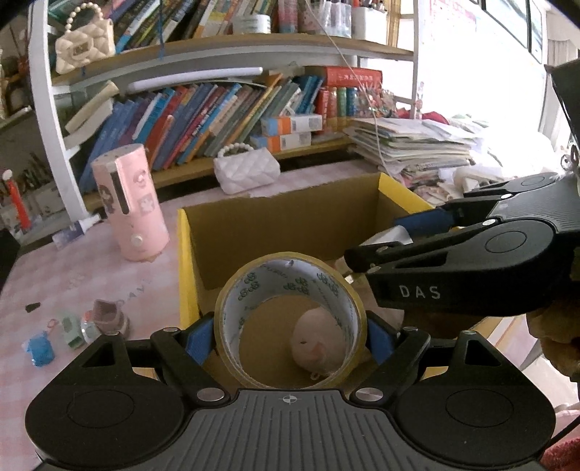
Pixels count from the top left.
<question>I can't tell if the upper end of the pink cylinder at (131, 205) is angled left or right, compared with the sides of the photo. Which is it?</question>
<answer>Left.</answer>
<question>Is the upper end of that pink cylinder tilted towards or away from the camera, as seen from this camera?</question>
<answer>Towards.</answer>
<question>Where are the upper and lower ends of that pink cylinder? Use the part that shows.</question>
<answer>(115, 148) and (152, 260)</answer>
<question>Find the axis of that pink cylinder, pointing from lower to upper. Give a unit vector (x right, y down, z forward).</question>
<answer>[-0.02, -0.82, -0.57]</answer>
